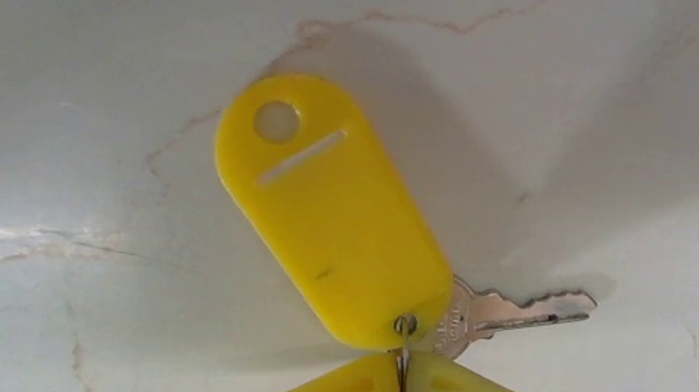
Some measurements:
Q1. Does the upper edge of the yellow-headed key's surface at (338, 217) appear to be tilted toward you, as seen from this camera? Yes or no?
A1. Yes.

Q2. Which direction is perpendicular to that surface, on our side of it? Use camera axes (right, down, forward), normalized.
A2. [0.13, 0.36, -0.92]

